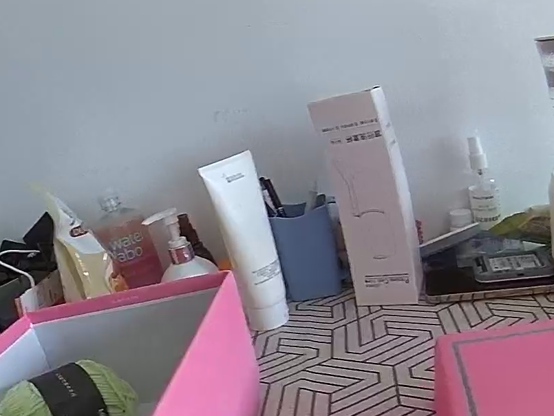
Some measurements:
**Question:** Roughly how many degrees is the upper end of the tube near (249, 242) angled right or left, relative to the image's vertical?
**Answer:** 14° left

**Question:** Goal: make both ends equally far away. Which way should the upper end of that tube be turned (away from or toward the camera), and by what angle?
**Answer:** turn it 10° away from the camera

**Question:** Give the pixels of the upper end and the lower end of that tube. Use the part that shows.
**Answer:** (225, 156) and (268, 329)

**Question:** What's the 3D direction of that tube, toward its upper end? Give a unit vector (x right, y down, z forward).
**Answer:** (-0.23, -0.97, -0.12)

